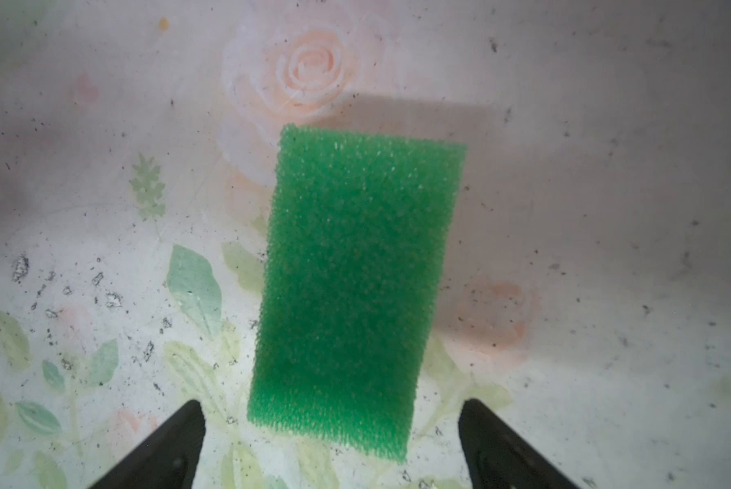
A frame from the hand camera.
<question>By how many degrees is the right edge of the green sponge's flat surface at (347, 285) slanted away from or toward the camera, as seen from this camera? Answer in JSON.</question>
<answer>{"direction": "toward", "degrees": 6}</answer>
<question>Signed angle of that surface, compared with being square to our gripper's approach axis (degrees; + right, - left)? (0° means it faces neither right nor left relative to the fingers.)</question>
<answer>-10</answer>
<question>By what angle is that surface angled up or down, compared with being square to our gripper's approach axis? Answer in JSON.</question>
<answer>{"direction": "up", "degrees": 23}</answer>
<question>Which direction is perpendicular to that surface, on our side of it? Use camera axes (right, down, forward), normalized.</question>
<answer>(-0.03, 0.02, -1.00)</answer>
